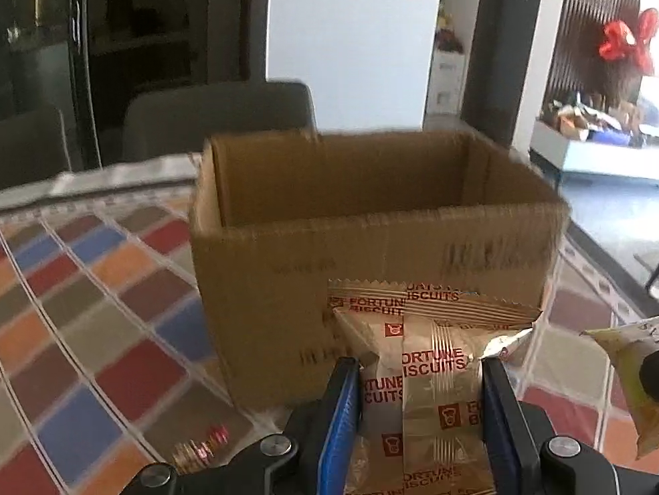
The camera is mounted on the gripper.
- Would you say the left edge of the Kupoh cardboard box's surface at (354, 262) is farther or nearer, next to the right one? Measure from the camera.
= nearer
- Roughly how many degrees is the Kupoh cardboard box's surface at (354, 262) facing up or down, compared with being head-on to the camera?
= 37° down
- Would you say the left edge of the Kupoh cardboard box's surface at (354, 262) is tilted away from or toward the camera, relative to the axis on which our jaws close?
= toward the camera
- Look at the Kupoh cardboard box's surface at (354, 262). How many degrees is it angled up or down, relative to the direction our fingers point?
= 24° down
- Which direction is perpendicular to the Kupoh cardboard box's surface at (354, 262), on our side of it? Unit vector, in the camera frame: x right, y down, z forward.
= [0.17, 0.56, -0.81]
